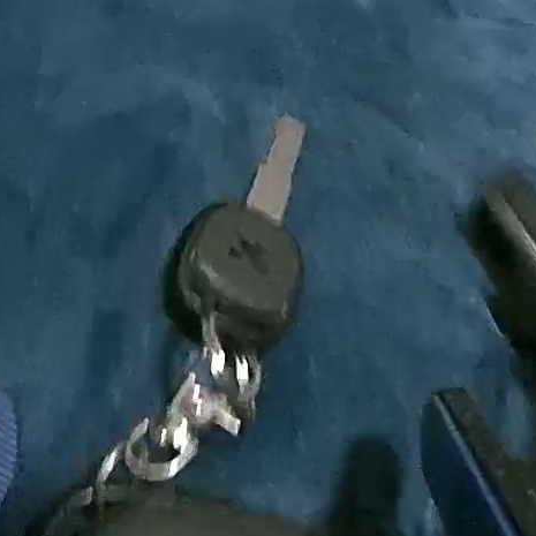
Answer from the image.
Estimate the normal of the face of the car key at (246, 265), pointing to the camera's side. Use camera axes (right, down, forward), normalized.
[0.41, -0.53, -0.74]
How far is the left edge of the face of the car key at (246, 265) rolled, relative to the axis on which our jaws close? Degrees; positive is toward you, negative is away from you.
20
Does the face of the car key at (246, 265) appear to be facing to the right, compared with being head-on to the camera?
Yes
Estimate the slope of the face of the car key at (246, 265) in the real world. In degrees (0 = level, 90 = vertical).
3°
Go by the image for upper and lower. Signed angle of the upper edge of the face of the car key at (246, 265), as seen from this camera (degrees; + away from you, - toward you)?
35
